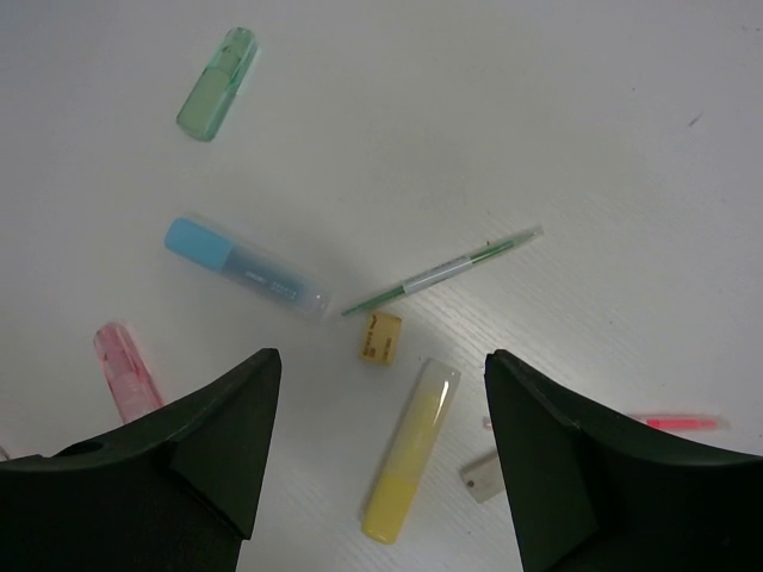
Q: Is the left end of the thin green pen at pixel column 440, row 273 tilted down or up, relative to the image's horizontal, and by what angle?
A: 24 degrees down
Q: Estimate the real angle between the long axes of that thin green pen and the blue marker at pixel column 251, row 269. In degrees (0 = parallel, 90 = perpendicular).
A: 49 degrees
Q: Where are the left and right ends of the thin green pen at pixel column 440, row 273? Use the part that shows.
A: column 342, row 316 and column 542, row 229
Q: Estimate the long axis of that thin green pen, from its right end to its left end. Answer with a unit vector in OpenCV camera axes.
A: x=-0.92, y=0.40, z=0.02
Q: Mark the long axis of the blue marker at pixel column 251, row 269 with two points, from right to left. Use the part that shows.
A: column 328, row 305 and column 168, row 229
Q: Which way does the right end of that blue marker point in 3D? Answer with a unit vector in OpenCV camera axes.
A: x=0.90, y=0.43, z=0.03
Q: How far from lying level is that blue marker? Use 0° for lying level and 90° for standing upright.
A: 8 degrees
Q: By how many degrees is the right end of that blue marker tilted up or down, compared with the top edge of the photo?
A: 26 degrees down
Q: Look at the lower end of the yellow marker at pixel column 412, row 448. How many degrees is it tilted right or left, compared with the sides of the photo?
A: 22 degrees left
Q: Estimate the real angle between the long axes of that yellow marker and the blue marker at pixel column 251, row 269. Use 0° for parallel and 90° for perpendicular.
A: 88 degrees
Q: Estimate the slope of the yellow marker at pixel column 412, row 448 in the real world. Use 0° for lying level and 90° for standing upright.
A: 7 degrees
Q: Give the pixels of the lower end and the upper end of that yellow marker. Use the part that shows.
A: column 376, row 540 and column 445, row 364
